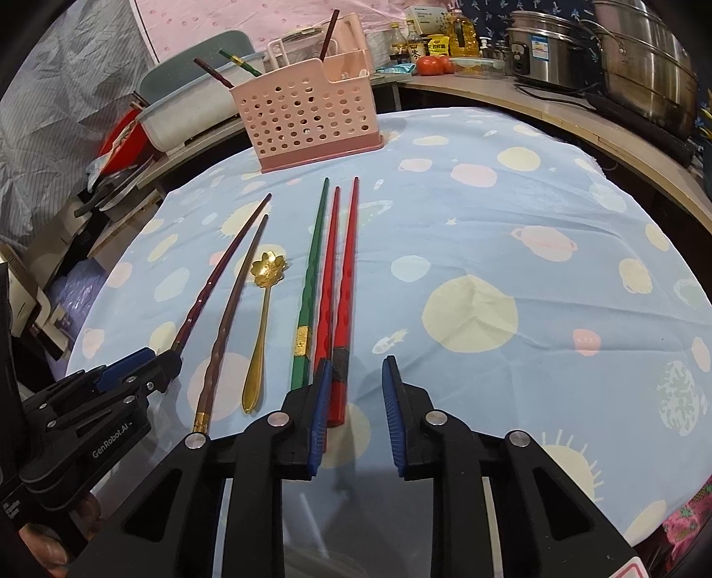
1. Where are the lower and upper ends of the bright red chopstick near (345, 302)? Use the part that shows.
(335, 427) and (356, 177)
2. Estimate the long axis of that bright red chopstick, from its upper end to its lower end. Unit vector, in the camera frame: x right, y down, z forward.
(-0.04, 0.73, -0.68)
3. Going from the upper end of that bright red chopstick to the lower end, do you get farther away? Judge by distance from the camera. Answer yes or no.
no
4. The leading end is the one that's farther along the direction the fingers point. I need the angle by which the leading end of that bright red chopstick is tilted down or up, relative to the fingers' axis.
34 degrees up
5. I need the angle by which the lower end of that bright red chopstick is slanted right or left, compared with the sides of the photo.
5 degrees left
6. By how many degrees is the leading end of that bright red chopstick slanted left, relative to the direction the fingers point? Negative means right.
-2
